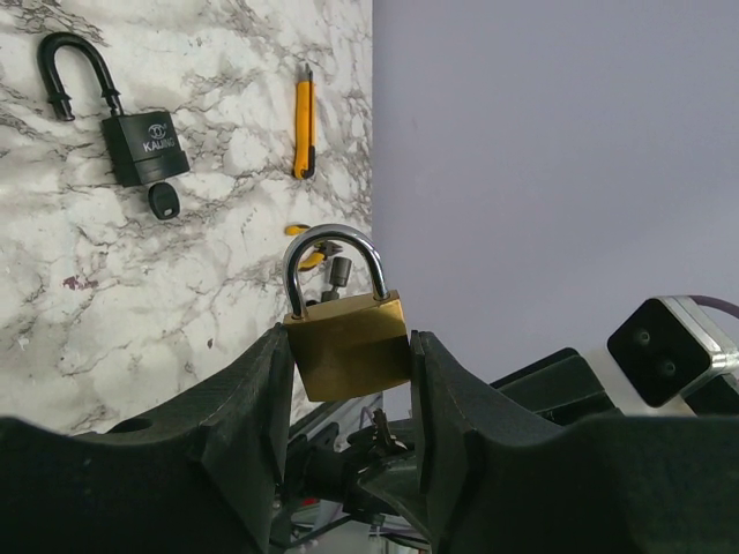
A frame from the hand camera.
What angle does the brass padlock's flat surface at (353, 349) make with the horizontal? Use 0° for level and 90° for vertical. 70°
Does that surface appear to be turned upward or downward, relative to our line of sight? down
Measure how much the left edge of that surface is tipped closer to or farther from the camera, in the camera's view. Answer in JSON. {"direction": "farther", "degrees": 2}
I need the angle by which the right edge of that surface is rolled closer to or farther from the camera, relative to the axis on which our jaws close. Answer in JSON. {"direction": "farther", "degrees": 1}
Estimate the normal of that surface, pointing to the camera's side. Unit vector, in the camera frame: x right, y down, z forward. [0.00, 0.32, -0.95]
